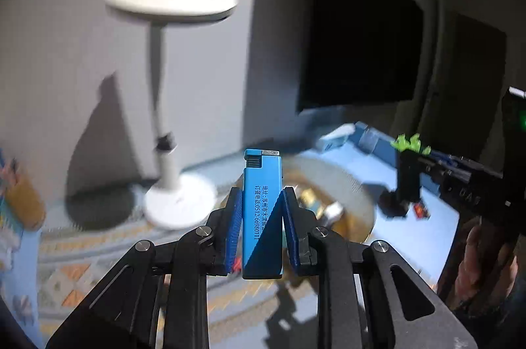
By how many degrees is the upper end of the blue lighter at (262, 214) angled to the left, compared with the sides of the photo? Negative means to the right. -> 0
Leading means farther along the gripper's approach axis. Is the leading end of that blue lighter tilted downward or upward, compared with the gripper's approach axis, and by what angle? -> Up by 44°.
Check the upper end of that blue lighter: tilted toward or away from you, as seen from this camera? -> Away.
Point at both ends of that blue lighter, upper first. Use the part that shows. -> (262, 149) and (263, 279)
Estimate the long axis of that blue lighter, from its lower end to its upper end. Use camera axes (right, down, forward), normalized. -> [-0.01, -0.93, 0.36]
